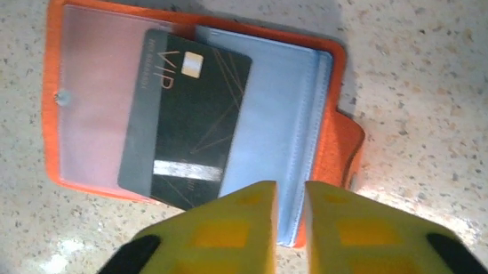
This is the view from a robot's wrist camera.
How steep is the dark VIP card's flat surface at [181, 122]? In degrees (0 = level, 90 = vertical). 11°
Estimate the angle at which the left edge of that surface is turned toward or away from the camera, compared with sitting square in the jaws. 12° away
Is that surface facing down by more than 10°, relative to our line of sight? yes
